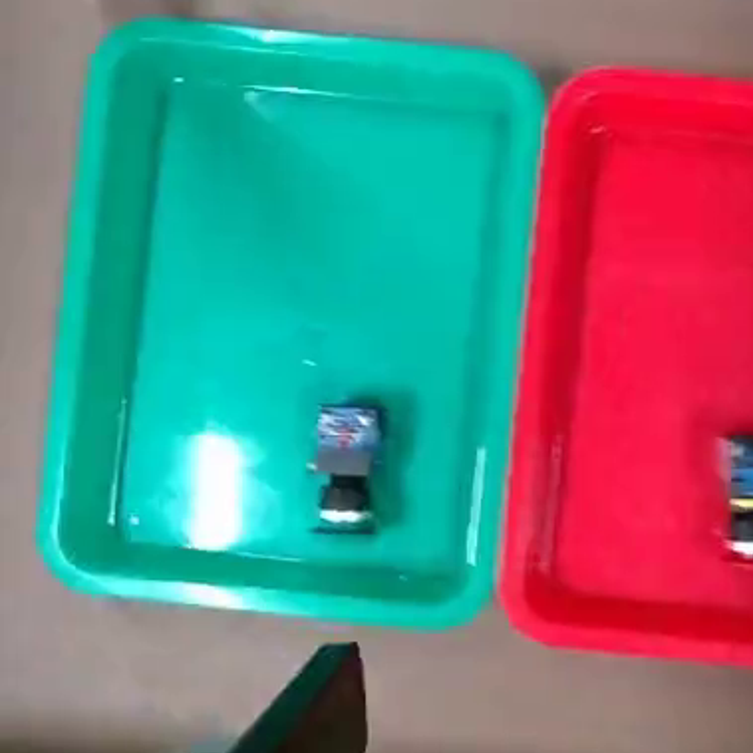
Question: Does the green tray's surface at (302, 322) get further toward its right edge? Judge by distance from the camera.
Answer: Nope.

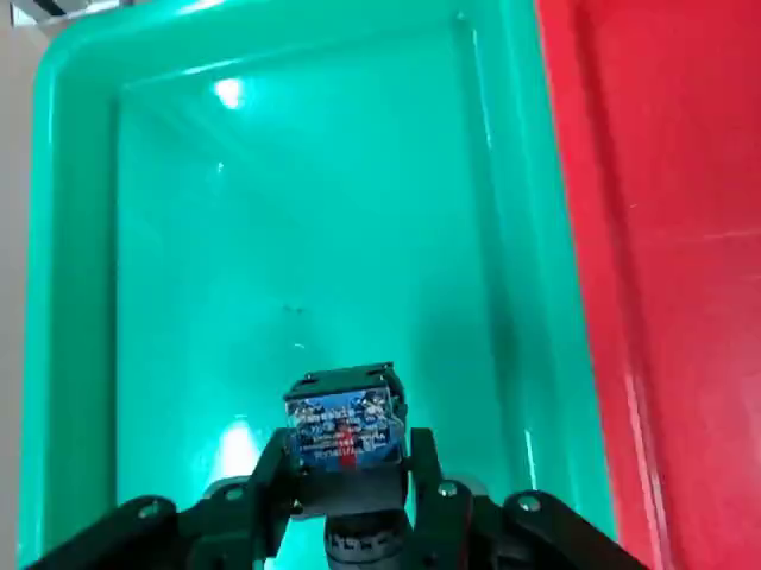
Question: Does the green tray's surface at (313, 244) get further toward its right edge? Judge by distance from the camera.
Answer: Nope.

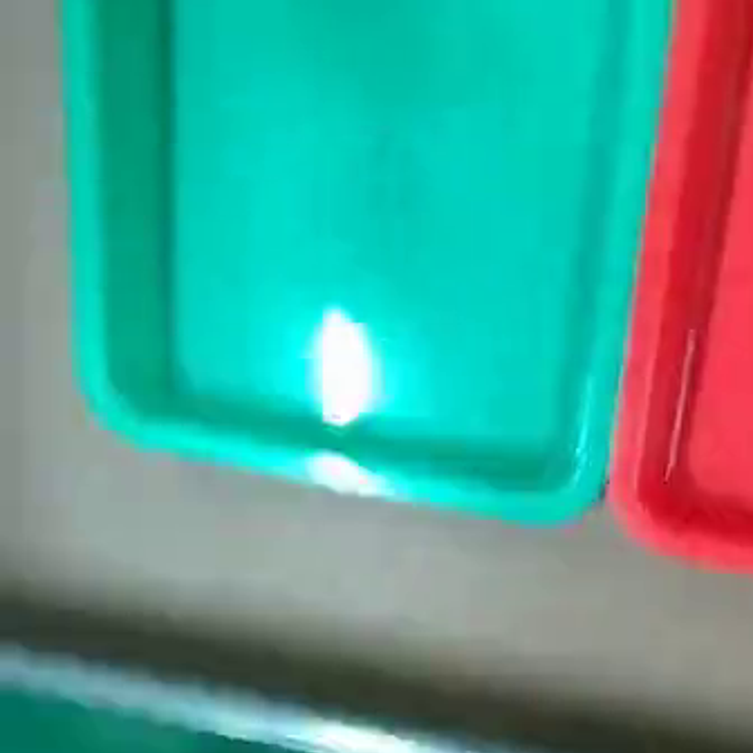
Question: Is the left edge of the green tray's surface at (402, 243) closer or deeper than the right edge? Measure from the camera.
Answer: Deeper.

